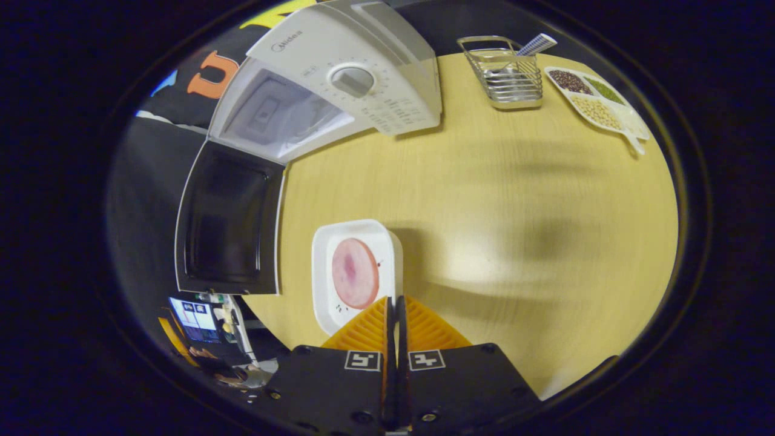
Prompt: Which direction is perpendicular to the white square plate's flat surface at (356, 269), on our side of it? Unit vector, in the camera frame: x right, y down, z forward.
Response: [-0.60, -0.16, -0.78]

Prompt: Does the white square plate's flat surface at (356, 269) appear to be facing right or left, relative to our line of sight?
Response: left

